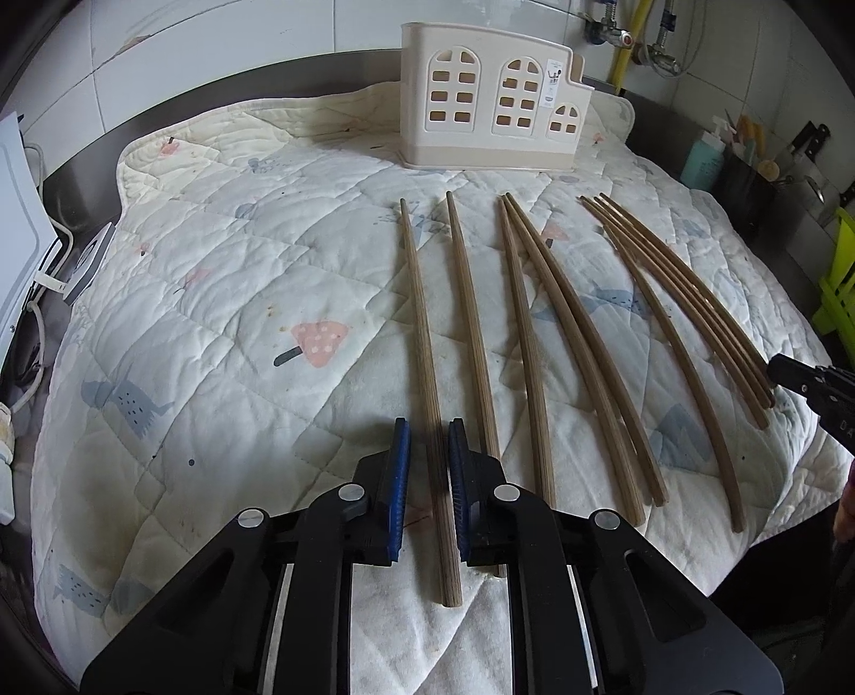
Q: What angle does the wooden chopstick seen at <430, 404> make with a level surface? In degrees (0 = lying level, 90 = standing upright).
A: 0 degrees
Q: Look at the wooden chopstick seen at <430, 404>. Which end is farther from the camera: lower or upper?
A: upper
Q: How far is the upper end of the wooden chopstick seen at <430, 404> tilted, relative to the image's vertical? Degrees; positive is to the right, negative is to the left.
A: -7
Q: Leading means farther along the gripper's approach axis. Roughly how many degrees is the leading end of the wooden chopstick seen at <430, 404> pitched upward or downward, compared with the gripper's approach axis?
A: up by 39 degrees
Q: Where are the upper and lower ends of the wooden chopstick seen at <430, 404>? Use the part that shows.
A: <405, 198> and <456, 607>
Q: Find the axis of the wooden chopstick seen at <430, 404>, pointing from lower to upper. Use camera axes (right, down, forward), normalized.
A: (-0.10, -0.81, 0.58)
